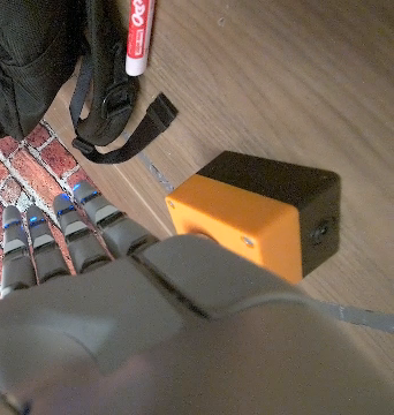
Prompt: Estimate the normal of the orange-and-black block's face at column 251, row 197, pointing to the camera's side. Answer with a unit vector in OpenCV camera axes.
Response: x=-0.17, y=-0.72, z=-0.67

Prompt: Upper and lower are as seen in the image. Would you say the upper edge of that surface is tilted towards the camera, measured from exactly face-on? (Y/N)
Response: N

